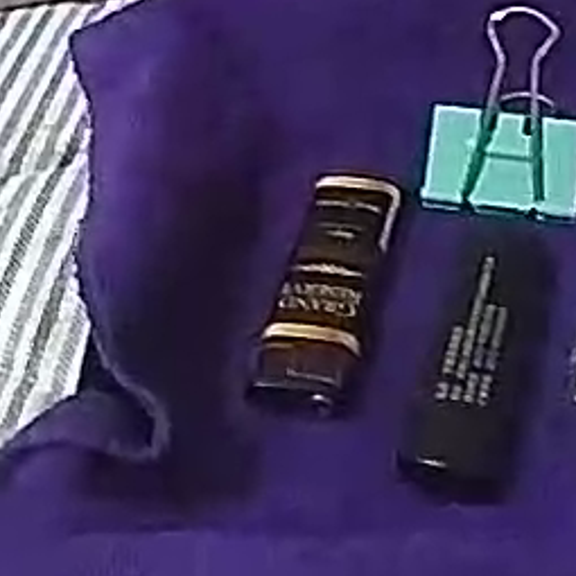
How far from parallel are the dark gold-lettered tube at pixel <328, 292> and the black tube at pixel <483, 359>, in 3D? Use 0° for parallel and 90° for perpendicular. 3 degrees.
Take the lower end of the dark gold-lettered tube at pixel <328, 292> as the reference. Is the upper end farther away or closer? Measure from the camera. Farther away.
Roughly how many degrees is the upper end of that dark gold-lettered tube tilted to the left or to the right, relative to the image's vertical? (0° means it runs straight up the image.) To the right by 17 degrees.
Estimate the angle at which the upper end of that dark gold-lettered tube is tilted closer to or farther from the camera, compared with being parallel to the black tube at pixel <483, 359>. Farther from the camera by 1 degree.
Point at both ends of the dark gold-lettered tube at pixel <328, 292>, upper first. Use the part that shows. <365, 172> and <292, 412>
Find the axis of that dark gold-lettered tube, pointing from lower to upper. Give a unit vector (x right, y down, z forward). (0.22, -0.69, 0.69)
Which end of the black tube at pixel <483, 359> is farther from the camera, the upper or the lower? The upper end.
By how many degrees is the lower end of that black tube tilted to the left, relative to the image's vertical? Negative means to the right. 15
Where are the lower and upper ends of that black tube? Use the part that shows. <448, 496> and <520, 223>
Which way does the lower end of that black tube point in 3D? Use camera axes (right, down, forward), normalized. (-0.28, 0.68, -0.68)
